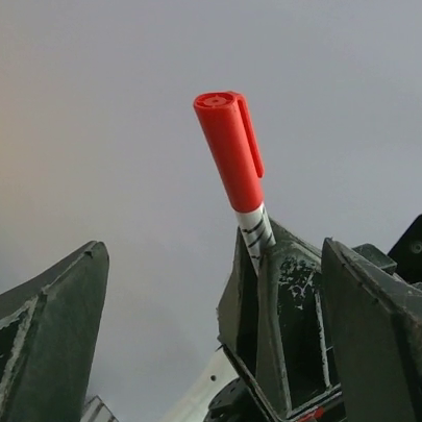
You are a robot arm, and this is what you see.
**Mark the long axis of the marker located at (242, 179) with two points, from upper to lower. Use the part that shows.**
(216, 90) and (268, 268)

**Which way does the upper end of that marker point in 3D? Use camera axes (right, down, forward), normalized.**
(-0.26, -0.70, -0.67)

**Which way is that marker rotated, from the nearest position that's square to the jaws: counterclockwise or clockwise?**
CCW

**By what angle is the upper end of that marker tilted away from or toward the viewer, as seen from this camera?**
toward by 41 degrees

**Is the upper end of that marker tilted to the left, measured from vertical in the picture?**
yes

